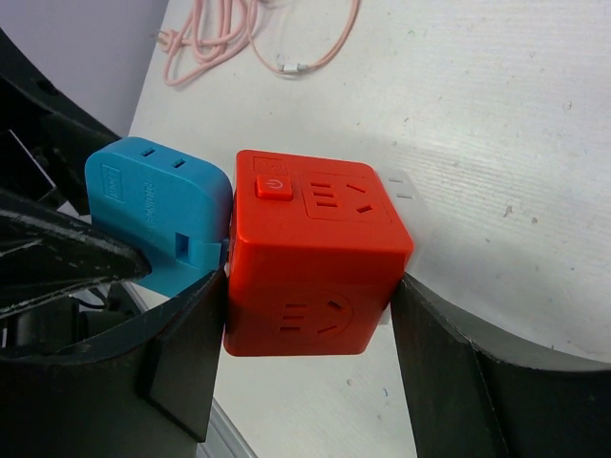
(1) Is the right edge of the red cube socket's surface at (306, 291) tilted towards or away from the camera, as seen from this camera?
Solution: Away from the camera.
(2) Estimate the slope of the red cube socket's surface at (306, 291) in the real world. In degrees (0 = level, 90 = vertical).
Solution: 67 degrees.
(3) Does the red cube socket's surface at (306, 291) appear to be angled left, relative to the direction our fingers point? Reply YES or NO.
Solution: NO
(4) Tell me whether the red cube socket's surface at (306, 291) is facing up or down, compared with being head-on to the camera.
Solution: Down.
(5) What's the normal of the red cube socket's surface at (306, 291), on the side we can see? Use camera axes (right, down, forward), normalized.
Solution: (0.13, 0.59, -0.80)
